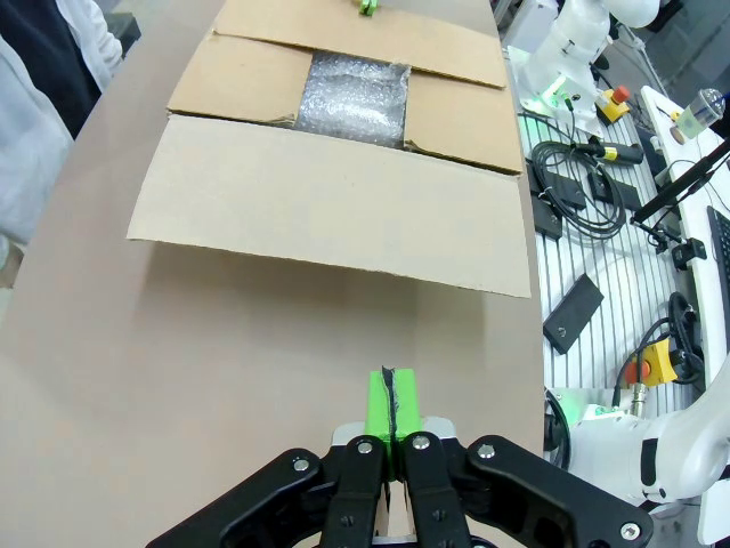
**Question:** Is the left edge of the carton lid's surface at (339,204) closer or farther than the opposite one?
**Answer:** closer

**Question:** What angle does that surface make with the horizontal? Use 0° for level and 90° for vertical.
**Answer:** 1°

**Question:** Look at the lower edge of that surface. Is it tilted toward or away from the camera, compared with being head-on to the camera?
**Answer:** toward

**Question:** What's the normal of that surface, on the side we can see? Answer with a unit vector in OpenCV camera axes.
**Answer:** [0.21, -0.39, -0.90]

